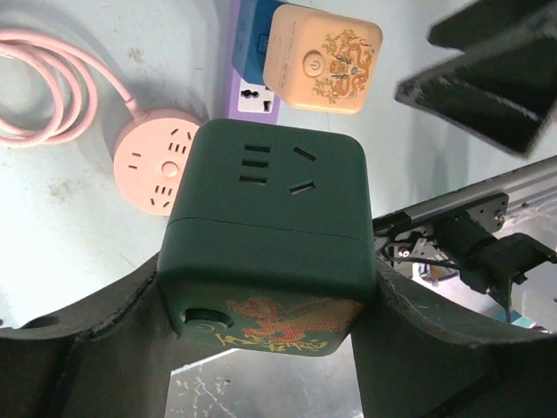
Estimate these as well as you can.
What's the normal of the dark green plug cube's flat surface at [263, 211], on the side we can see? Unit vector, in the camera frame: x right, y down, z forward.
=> [0.10, -0.56, -0.82]
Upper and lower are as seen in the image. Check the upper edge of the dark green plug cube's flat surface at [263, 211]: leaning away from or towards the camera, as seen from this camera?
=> Away from the camera
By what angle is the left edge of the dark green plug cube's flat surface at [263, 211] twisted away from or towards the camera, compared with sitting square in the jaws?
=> 5 degrees towards the camera
